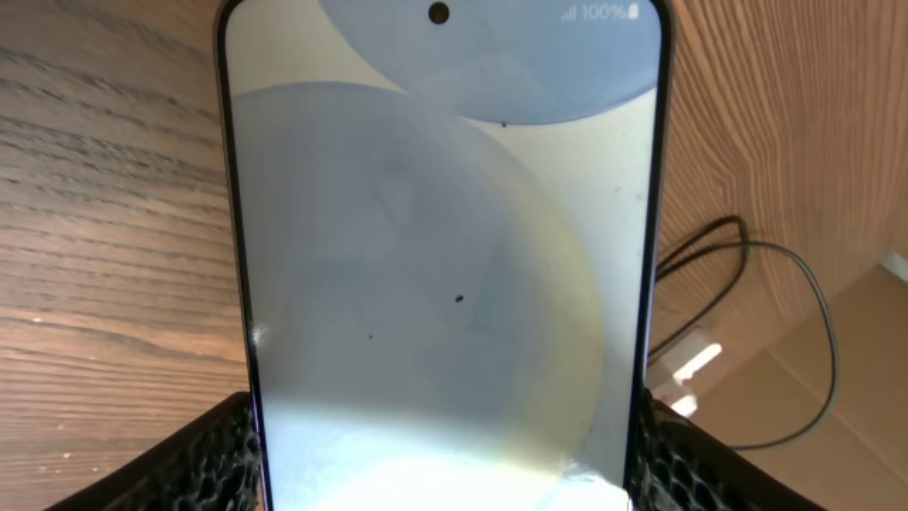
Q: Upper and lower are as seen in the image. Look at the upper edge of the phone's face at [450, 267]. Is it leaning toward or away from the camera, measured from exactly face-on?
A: toward
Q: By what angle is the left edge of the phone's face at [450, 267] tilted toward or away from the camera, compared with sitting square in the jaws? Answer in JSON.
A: {"direction": "away", "degrees": 2}
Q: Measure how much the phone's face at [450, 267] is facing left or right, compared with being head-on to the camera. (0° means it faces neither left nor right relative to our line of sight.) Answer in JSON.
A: {"direction": "left", "degrees": 3}
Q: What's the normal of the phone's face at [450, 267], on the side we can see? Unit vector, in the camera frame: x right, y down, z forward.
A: (-0.04, 0.21, -0.98)
